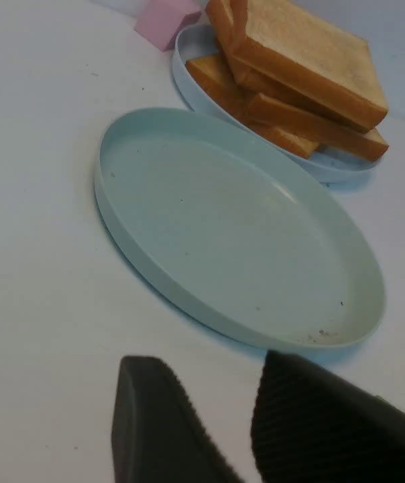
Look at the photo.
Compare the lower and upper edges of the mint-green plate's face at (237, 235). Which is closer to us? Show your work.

Normal (right, down, forward): x=0.54, y=-0.64, z=-0.55
Result: lower

